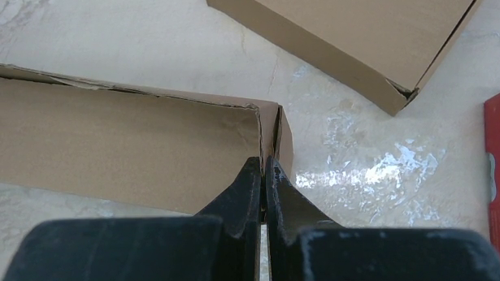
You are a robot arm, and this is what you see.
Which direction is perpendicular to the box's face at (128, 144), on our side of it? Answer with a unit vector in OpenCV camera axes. x=-0.27, y=0.03, z=-0.96
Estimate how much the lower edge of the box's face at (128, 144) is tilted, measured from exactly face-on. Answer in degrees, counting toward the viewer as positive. -3
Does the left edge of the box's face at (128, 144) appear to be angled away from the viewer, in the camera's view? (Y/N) Y
